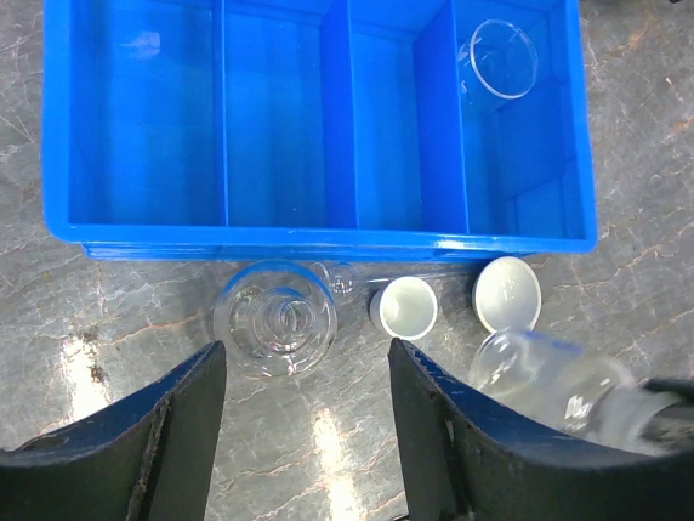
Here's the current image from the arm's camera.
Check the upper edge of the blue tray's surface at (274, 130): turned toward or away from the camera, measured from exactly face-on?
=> Away
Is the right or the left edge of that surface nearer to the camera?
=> Left
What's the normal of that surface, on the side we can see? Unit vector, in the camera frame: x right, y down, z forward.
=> x=0.35, y=-0.15, z=-0.92
